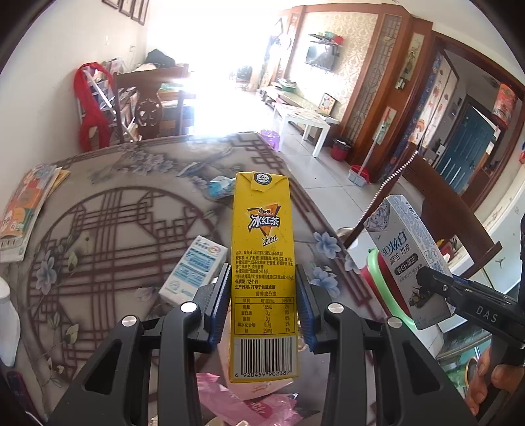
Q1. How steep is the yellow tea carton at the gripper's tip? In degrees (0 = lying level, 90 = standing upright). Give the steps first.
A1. Ends: upper (262, 171); lower (263, 386)
Axis, lower to upper (right, down, forward): (0.00, -0.88, 0.48)
Up: (0.19, -0.68, -0.71)
Result: 15 degrees

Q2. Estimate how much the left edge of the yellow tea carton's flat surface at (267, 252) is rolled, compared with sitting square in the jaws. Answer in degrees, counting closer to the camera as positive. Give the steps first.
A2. Normal (right, down, forward): (0.15, -0.45, -0.88)
Line between the fingertips: (1.00, 0.01, 0.01)
Result: 8

